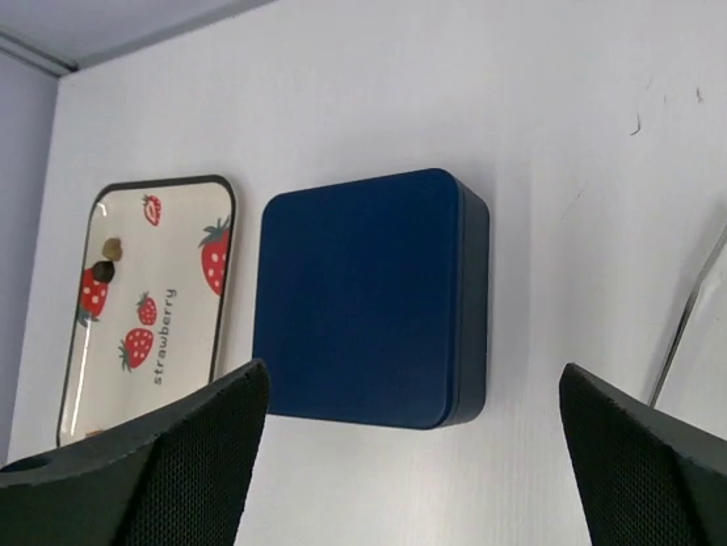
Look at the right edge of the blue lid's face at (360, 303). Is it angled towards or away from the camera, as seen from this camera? Towards.
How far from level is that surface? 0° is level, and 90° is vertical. 0 degrees.
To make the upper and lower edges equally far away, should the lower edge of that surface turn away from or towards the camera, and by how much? Turn it away from the camera by 9 degrees.
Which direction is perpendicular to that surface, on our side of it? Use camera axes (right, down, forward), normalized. (-0.56, -0.19, -0.81)
